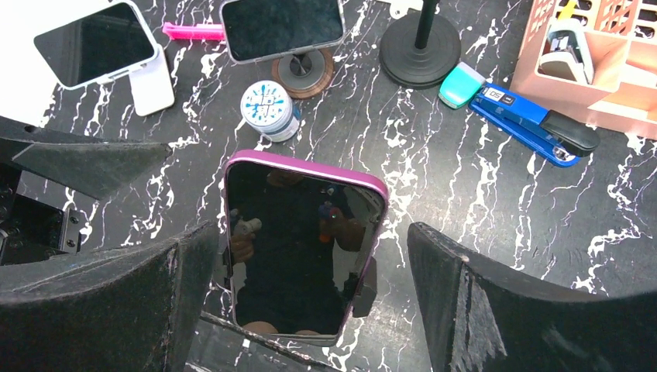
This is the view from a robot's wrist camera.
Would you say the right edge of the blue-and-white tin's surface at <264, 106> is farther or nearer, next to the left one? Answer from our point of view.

Nearer.

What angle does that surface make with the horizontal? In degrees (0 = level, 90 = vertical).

1°.

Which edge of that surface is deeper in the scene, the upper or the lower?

Upper.

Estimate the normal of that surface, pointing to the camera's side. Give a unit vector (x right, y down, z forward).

x=-0.16, y=-0.12, z=-0.98

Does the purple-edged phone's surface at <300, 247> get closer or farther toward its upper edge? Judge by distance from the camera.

Closer.

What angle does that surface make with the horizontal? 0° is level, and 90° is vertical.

44°.

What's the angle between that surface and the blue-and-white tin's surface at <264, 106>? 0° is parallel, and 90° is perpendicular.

43°.

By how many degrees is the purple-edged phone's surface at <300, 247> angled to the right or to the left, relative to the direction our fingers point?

Left by 7°.

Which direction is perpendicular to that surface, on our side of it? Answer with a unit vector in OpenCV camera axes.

x=-0.11, y=0.59, z=-0.80

